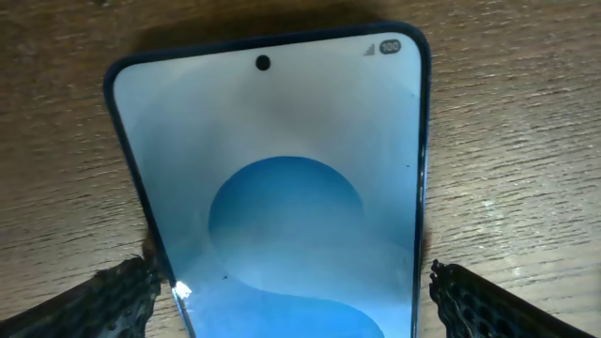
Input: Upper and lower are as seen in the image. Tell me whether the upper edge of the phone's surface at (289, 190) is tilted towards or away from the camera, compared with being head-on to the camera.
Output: towards the camera
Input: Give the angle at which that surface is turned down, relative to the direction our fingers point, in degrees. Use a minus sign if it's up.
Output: -4
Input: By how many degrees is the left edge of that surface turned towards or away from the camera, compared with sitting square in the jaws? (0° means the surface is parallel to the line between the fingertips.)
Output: towards the camera by 1°
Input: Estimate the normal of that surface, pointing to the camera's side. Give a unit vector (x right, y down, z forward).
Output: x=0.02, y=0.37, z=-0.93
